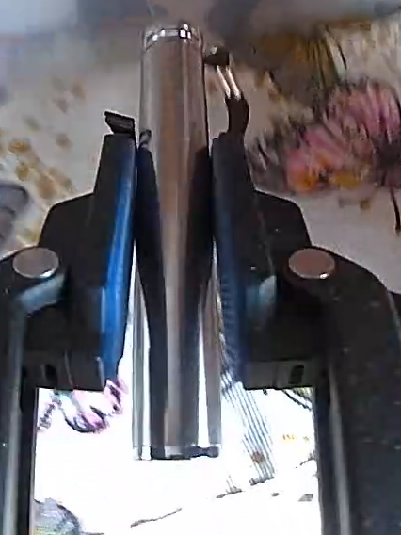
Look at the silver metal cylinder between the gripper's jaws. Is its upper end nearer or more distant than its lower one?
more distant
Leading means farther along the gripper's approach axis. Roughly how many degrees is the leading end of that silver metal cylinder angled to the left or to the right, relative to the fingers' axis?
0 deg
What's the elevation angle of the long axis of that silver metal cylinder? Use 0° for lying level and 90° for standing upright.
9 deg
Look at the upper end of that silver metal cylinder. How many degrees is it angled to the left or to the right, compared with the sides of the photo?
0 deg
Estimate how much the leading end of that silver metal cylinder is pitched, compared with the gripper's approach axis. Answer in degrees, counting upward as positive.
22
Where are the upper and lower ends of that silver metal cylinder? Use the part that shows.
173,24 and 177,459
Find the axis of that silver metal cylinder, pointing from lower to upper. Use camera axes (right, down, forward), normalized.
x=-0.03, y=-0.89, z=0.45
